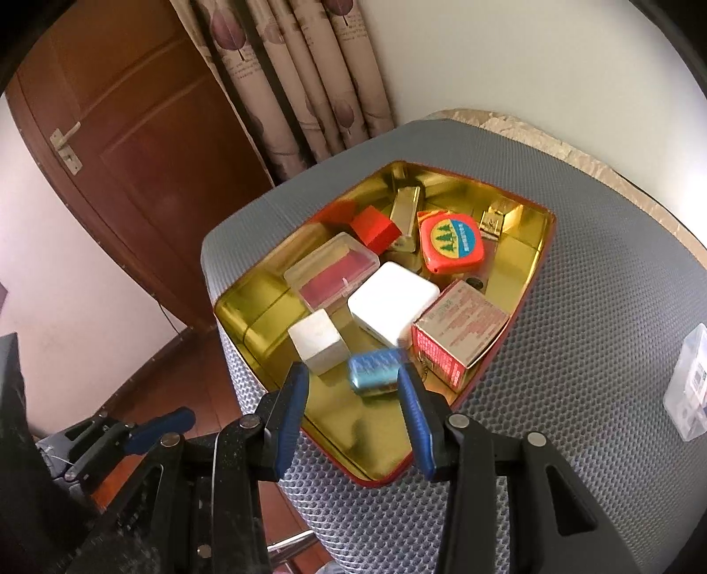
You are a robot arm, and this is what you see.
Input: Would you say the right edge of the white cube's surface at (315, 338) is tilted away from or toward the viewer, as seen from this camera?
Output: Toward.
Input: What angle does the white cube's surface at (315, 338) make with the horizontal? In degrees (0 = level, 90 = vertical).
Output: 3 degrees.
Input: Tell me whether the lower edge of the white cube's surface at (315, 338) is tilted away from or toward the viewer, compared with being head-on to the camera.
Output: Toward.
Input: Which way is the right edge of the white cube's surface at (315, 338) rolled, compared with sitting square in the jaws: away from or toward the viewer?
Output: Toward.
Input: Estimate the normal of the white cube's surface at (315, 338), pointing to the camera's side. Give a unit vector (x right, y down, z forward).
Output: x=-0.21, y=-0.57, z=-0.80
